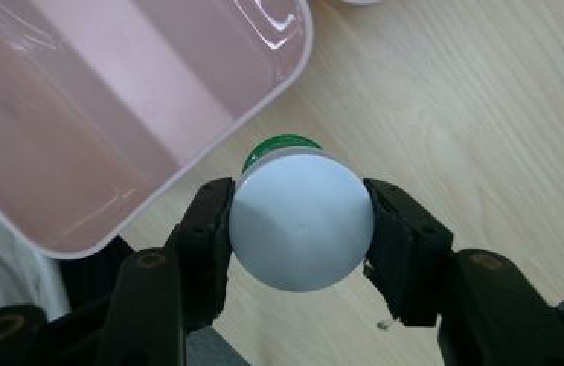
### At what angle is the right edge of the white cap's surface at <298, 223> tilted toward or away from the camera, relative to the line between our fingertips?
1° away

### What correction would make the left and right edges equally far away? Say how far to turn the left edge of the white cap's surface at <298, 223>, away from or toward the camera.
turn it 7° away from the camera

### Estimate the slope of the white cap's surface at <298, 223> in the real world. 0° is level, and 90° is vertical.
1°

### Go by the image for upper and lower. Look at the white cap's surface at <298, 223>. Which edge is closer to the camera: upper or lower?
upper

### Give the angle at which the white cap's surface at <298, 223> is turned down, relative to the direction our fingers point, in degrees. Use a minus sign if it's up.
-8

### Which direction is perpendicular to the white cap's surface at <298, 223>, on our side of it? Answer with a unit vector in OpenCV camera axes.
[0.07, 0.18, -0.98]

